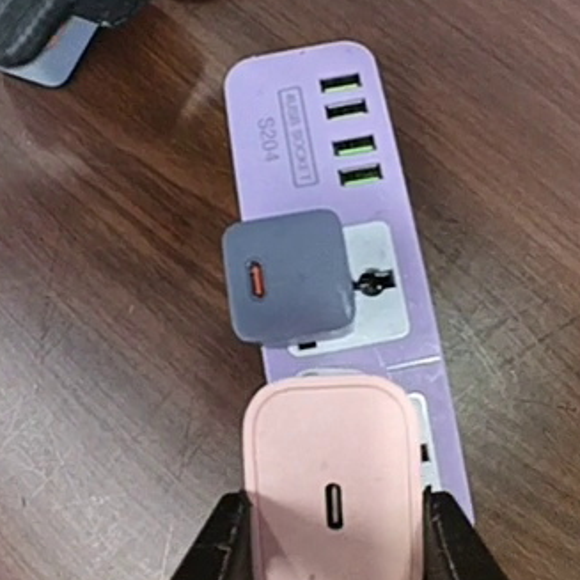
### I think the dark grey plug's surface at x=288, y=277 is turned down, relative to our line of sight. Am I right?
no

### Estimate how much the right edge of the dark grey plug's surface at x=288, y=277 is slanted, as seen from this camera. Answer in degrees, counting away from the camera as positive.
-6

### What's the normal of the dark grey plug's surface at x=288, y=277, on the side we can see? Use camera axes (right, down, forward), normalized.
x=-0.10, y=-0.14, z=-0.99

